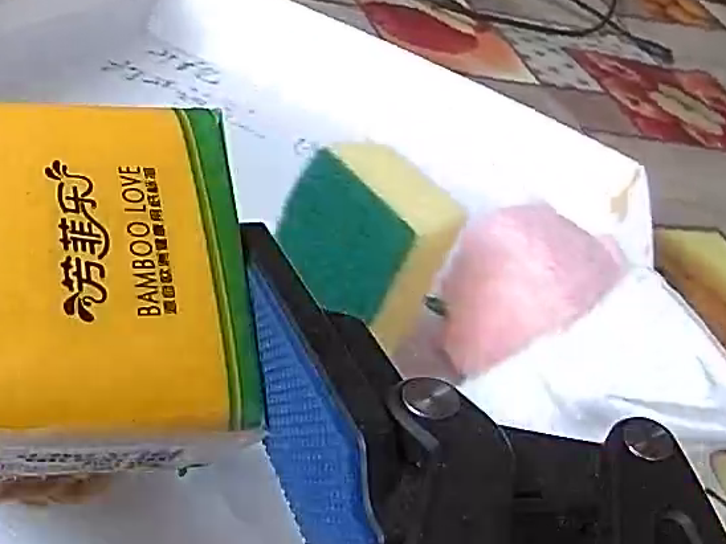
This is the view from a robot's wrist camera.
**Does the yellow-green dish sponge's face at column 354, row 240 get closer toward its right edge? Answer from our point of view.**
Yes.

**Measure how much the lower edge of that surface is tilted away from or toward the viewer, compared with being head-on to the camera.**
Away by 7 degrees.

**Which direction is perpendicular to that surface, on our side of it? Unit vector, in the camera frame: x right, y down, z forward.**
[-0.55, 0.13, -0.83]

